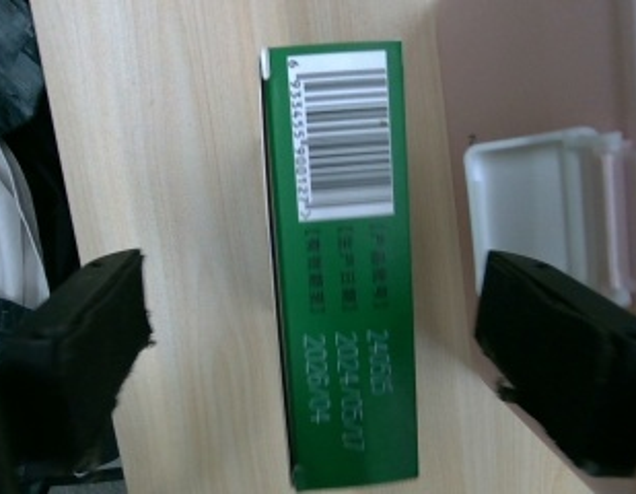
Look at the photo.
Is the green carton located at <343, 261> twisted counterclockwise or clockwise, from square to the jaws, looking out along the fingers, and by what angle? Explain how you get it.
Ends: upper <334, 41>; lower <351, 490>
Axis, lower to upper (right, down, forward): [-0.04, -0.99, -0.10]
Fingers: [-0.10, -0.31, 0.95]
Result: CCW by 3 degrees
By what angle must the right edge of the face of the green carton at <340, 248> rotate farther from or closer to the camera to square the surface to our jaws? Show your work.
Normal (right, down, forward): [0.12, 0.09, -0.99]
Line between the fingertips: [0.99, 0.01, 0.11]
Result: Turn it closer to the camera by 1 degree
